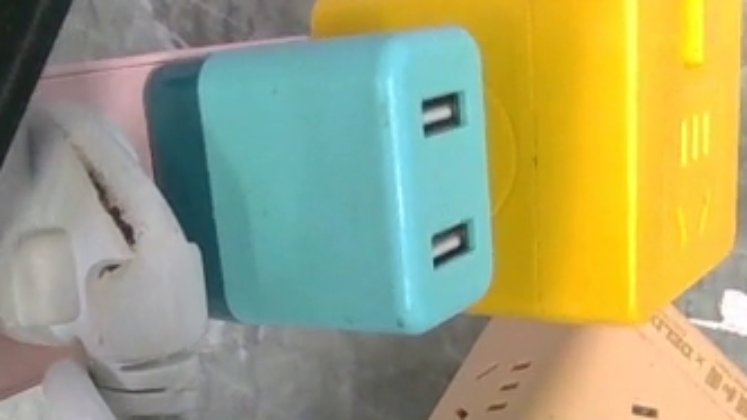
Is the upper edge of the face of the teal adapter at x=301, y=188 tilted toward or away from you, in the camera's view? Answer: toward
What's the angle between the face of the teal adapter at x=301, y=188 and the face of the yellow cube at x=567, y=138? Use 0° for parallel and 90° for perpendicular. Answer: 1 degree
